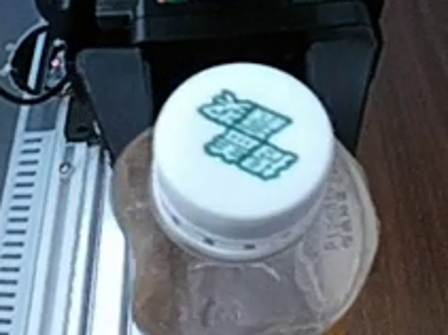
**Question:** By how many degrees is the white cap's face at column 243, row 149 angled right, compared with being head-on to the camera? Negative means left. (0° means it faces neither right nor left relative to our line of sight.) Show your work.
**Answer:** Normal (right, down, forward): (-0.01, -0.24, -0.97)
Result: 1

